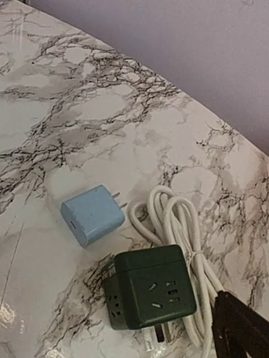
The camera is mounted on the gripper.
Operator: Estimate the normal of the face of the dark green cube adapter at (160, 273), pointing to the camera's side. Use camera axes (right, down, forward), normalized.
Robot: x=0.32, y=-0.51, z=-0.80
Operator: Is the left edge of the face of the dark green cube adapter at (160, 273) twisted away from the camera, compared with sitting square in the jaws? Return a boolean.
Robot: false
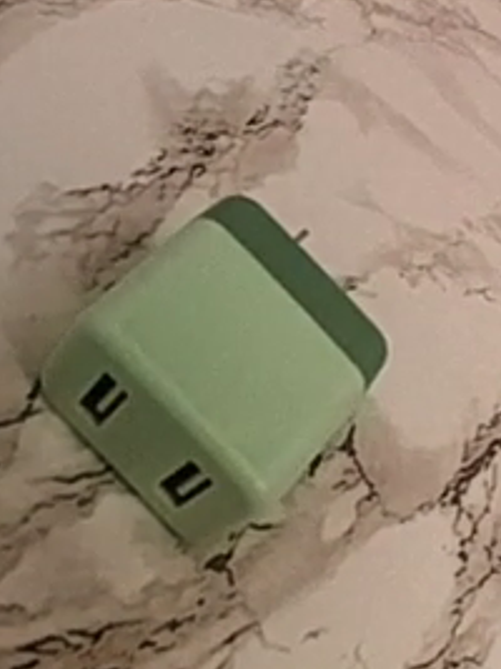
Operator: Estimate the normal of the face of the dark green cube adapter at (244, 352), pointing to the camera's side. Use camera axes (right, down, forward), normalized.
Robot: x=0.50, y=-0.43, z=-0.75
